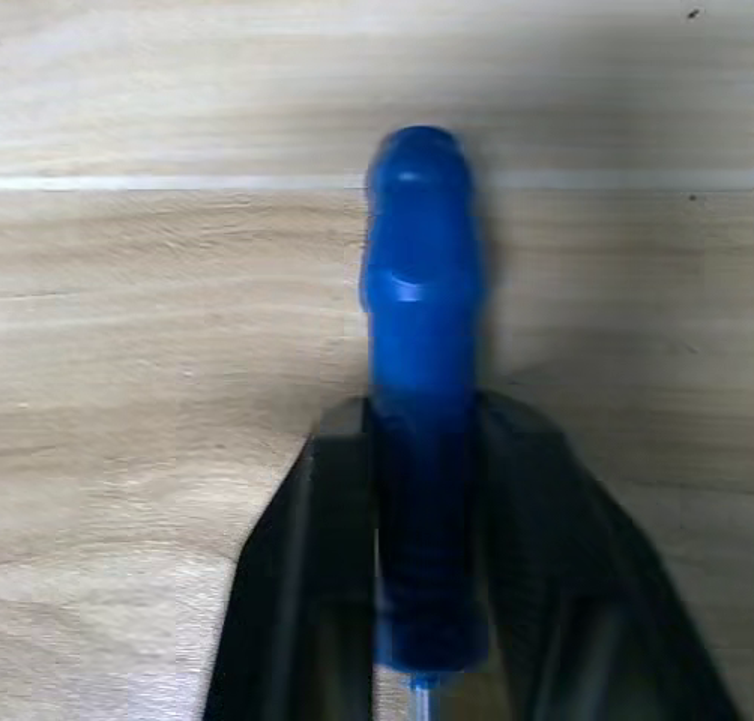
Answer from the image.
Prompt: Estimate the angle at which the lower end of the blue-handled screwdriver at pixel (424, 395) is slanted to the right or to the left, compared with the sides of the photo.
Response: 0°

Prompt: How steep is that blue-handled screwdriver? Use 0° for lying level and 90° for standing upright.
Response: 12°

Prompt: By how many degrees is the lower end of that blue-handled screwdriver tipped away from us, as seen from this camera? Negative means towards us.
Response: 0

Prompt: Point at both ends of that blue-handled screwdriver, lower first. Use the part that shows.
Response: (425, 676) and (421, 126)

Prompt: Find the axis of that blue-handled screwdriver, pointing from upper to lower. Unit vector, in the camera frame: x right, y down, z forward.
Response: [0.00, 1.00, -0.06]

